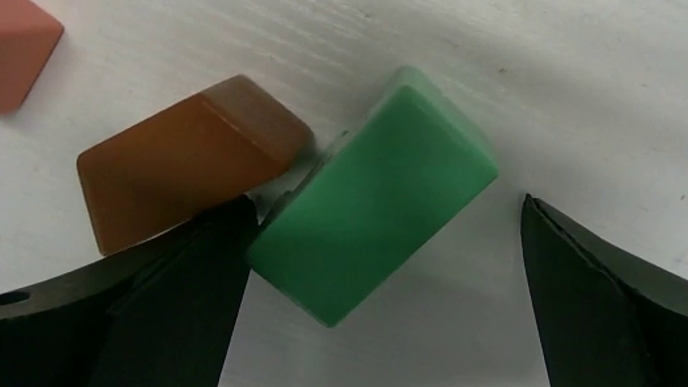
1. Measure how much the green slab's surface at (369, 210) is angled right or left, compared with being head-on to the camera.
Left by 5°.
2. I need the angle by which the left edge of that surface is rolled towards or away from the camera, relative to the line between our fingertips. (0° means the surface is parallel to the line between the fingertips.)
0°.
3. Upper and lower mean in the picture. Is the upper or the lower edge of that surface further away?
The lower edge.
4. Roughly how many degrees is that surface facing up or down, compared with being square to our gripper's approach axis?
Up by 34°.
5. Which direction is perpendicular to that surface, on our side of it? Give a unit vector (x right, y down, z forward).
[-0.12, 0.36, -0.93]
